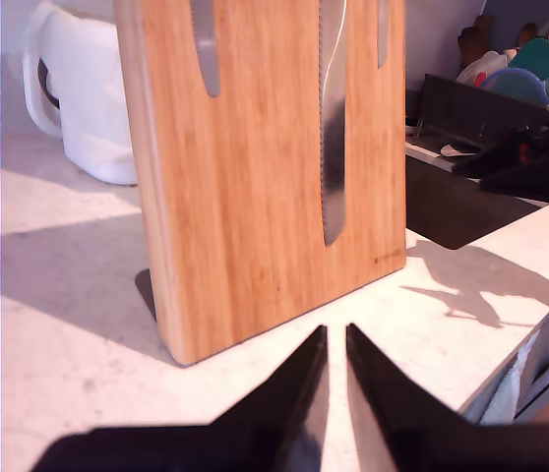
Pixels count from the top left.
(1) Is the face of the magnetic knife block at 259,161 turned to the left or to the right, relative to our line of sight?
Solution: right
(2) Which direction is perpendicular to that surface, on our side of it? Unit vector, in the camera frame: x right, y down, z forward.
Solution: x=0.70, y=0.13, z=-0.71
